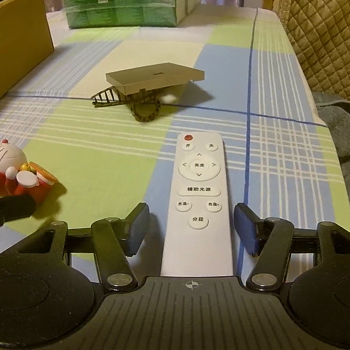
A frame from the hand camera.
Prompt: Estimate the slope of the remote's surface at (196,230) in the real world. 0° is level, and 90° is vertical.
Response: 4 degrees

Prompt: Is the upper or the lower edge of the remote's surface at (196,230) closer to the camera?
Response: lower

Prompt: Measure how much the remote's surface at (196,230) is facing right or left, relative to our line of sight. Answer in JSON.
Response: {"direction": "left", "degrees": 1}

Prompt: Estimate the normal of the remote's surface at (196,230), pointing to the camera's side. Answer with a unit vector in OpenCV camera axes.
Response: x=-0.07, y=-0.66, z=-0.75

